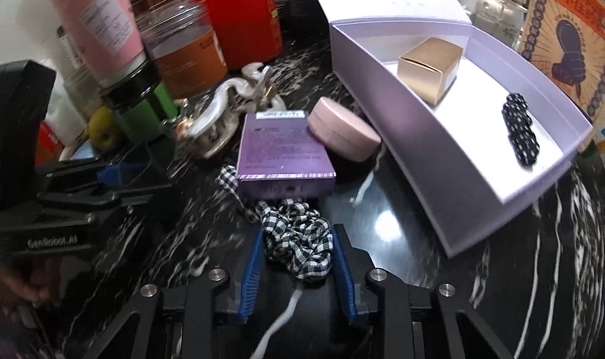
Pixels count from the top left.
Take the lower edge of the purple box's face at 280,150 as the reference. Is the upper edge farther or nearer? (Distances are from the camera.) Farther
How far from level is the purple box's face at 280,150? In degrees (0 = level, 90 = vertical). 14°
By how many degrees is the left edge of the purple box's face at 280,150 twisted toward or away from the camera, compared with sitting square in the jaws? 1° away
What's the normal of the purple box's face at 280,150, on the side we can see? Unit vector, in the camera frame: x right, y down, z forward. [0.01, -0.73, -0.69]
